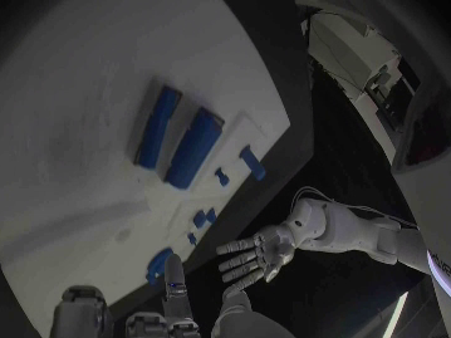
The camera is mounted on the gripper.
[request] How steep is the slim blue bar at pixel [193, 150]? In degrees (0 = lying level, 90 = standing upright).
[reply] 1°
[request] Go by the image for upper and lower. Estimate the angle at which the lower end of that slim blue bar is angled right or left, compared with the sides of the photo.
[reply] Left by 29°
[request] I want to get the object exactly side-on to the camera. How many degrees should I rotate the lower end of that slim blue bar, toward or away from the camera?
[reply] Turn it toward the camera by 16°
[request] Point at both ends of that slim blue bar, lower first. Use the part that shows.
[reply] [174, 186] and [214, 114]
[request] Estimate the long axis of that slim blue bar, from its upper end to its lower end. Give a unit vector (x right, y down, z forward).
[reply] [-0.61, 0.75, 0.24]
